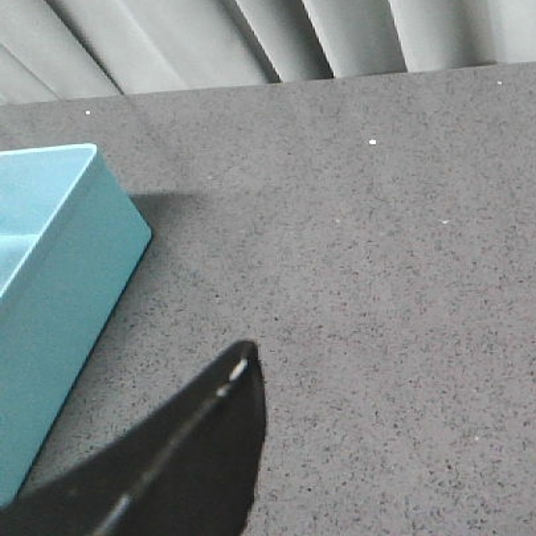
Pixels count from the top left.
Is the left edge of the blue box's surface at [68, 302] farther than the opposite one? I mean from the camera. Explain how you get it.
Normal (right, down, forward): (0.90, 0.03, -0.43)
Result: nope
